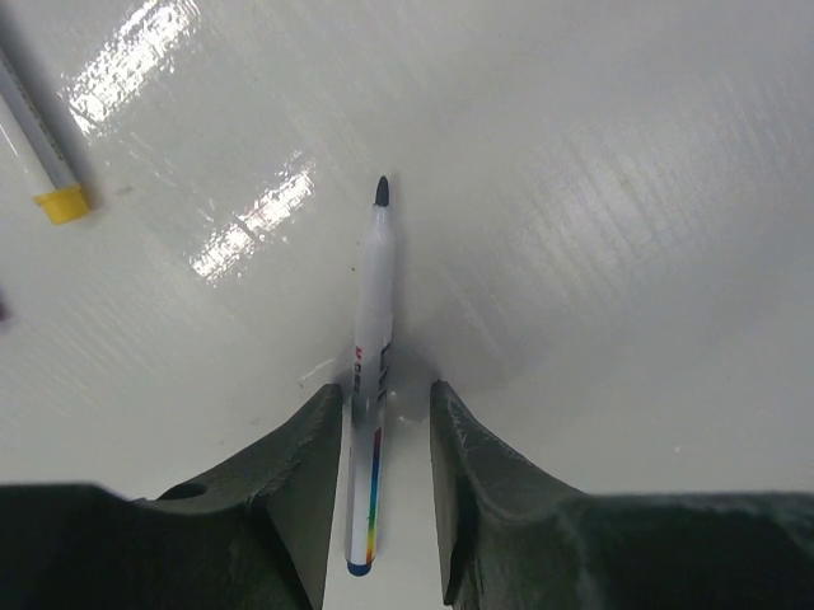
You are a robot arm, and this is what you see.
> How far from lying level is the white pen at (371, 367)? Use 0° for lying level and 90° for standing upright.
5°
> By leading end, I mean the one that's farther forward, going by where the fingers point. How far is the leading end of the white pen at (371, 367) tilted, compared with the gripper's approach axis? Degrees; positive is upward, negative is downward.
62
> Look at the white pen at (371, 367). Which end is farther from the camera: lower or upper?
the lower end
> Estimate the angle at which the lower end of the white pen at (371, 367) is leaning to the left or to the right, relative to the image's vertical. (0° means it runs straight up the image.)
4° to the left
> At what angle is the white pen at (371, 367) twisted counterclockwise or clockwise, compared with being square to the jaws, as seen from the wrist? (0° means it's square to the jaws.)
5° clockwise
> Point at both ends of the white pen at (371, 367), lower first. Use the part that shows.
(358, 575) and (383, 177)
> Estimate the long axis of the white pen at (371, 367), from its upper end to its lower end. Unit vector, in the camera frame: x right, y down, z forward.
x=-0.08, y=0.94, z=0.33
